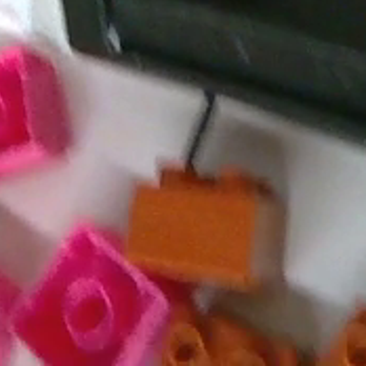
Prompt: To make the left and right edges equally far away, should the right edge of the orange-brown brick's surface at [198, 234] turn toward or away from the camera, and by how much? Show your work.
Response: Normal (right, down, forward): [-0.38, -0.13, -0.91]
Result: Turn it 22° away from the camera.

